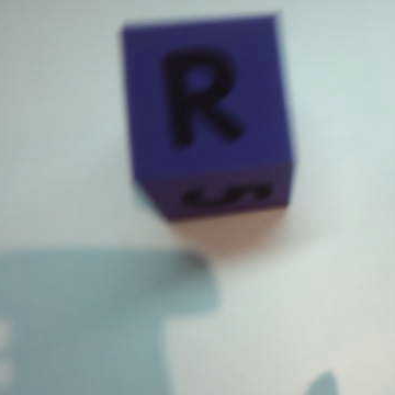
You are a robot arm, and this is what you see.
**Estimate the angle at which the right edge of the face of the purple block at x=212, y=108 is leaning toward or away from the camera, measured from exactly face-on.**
6 deg toward the camera

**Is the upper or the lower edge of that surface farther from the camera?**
the upper edge

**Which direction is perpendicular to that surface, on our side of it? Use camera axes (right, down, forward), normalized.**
x=-0.13, y=-0.24, z=-0.96

